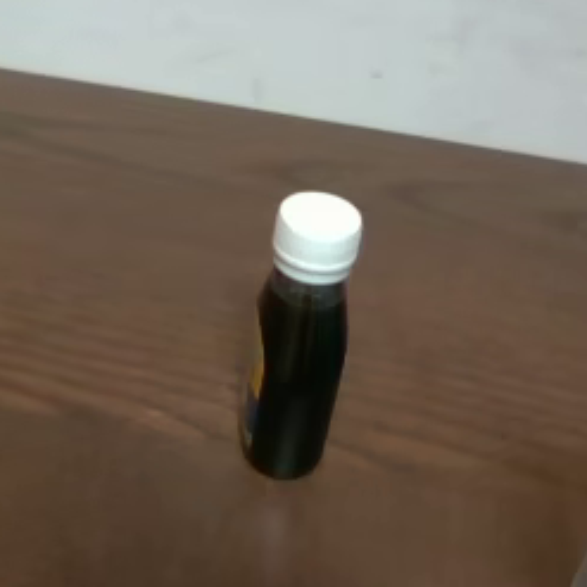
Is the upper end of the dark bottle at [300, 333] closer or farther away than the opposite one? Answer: closer
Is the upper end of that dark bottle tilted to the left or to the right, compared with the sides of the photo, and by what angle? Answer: right by 10 degrees
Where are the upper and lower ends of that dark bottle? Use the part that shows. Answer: [324, 193] and [276, 477]
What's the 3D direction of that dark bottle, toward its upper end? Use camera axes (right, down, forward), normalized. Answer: [0.14, -0.86, -0.50]
